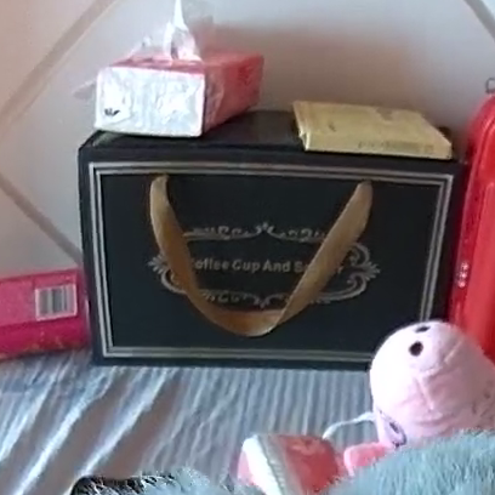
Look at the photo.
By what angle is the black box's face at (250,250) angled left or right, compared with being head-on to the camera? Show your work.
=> Normal (right, down, forward): [-0.10, 0.40, -0.91]
Result: 6 deg left
